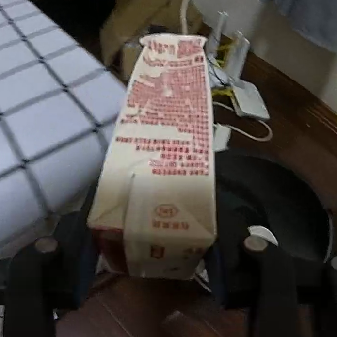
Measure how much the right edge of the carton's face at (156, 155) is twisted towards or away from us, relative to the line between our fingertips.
Towards by 4°.
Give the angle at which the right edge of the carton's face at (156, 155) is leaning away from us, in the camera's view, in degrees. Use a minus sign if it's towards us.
-3
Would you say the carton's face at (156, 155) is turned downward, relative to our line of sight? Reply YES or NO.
NO
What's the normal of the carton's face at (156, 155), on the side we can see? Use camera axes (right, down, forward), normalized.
(-0.01, -0.57, -0.82)
